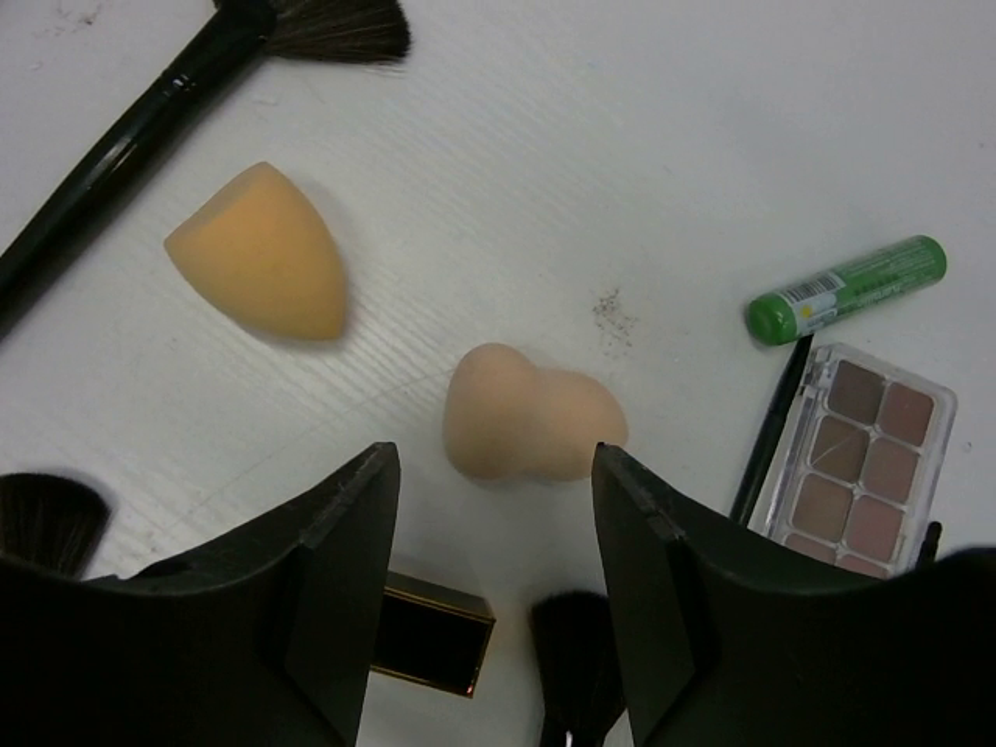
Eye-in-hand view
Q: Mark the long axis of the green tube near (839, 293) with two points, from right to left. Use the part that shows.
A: (943, 250) and (750, 331)
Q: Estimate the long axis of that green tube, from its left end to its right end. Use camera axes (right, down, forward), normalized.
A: [0.92, -0.37, 0.15]
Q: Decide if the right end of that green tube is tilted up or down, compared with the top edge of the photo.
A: Up.
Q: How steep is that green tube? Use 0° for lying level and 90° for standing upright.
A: 1°.
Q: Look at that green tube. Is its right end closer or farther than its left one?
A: Farther.
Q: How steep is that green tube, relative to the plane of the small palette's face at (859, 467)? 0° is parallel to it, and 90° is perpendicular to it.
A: 0°.
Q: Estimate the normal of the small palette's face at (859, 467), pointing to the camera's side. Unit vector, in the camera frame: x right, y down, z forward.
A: [0.13, -0.08, -0.99]
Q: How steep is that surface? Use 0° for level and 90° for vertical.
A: 1°.
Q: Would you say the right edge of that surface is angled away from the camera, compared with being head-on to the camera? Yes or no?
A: Yes.
